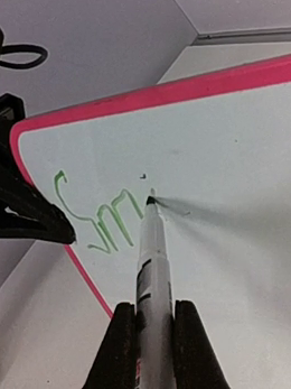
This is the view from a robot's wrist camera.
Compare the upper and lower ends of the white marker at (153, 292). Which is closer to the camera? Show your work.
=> Ends: upper (152, 196); lower (155, 388)
Axis, lower to upper (right, down, forward): (0.01, -0.50, 0.87)
Result: The lower end
